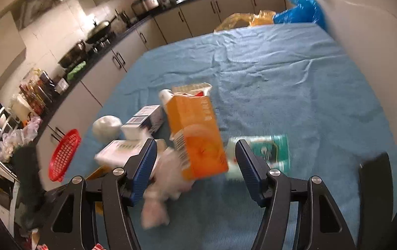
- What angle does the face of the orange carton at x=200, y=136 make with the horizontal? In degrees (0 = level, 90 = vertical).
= 39 degrees.
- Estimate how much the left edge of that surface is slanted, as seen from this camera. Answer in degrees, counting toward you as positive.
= 21
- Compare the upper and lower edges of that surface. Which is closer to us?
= Lower.
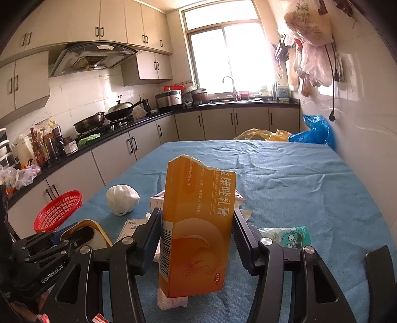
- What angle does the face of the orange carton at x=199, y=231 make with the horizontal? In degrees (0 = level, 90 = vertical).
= 58 degrees.
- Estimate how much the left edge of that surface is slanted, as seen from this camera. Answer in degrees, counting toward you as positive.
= 20
